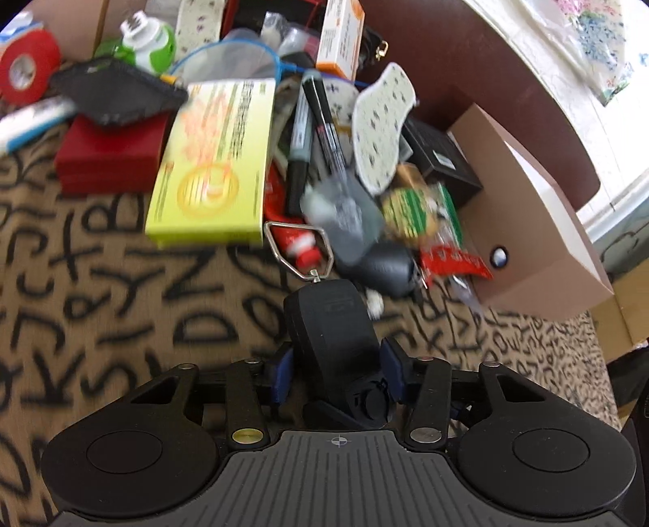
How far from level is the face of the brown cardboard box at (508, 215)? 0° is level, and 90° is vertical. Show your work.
Normal (right, down, forward): [-0.89, -0.20, -0.41]
Up: [0.47, -0.53, -0.70]
Result: 89 degrees
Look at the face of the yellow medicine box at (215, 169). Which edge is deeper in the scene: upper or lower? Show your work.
Normal (right, down, forward): [0.16, -0.27, -0.95]
Result: upper
